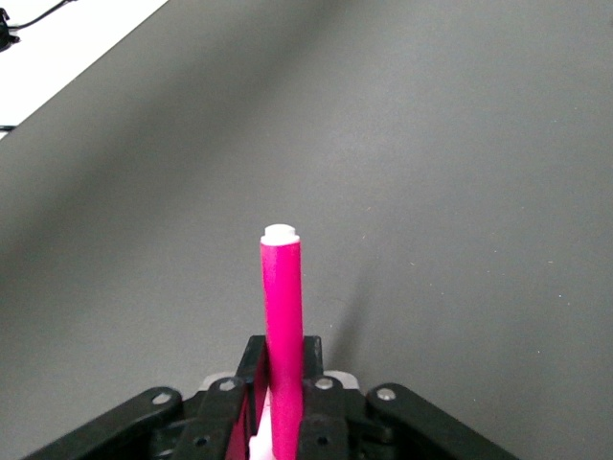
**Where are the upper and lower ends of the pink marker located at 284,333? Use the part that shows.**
279,224 and 290,459

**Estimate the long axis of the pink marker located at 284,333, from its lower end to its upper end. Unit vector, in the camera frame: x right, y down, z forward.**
[-0.04, -1.00, -0.04]

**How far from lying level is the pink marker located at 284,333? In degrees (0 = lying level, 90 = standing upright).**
33°

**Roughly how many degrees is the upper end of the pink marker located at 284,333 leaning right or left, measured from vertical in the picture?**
Left by 3°

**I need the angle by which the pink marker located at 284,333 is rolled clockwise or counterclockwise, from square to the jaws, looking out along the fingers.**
Counterclockwise by 1°

